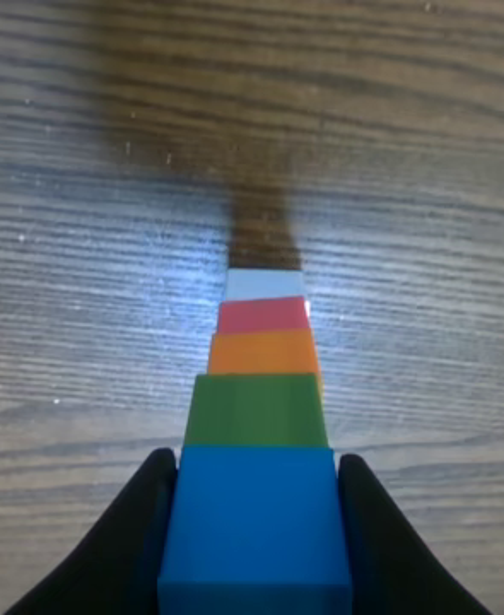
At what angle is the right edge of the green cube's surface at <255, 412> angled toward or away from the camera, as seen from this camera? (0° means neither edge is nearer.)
3° toward
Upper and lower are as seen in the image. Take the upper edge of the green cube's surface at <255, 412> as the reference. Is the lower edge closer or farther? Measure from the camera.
Closer
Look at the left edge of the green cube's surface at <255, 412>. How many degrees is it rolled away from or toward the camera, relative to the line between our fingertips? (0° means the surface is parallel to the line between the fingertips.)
0°
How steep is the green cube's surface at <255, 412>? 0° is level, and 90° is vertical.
88°
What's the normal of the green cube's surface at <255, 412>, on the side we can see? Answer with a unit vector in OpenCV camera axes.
(-0.03, -0.90, -0.44)
